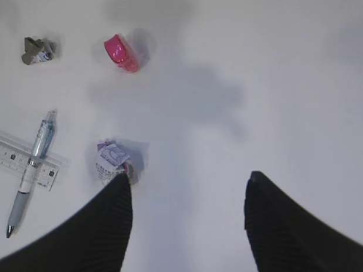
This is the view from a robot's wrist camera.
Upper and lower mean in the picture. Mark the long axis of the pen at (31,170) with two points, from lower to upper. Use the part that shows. (7,237) and (53,110)
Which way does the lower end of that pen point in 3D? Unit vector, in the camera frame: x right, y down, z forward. x=-0.33, y=0.94, z=0.04
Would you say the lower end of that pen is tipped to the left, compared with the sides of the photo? Yep.
